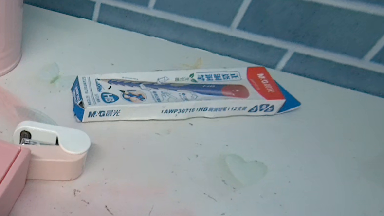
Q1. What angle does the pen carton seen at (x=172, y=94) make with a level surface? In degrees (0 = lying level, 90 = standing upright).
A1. 0 degrees

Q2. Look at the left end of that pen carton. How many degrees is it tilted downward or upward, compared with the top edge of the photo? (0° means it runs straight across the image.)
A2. 1 degree downward

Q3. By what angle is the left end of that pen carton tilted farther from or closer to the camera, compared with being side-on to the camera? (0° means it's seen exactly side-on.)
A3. 26 degrees closer to the camera

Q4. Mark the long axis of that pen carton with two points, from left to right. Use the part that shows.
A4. (x=71, y=96) and (x=304, y=93)

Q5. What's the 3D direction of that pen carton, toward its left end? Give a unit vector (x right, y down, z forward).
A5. x=-0.88, y=-0.09, z=-0.46

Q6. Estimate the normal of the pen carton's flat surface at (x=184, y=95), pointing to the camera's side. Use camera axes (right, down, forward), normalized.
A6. x=0.34, y=-0.80, z=-0.50

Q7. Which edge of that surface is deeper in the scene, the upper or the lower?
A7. the upper edge

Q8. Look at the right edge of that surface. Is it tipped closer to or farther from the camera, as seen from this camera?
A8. farther from the camera

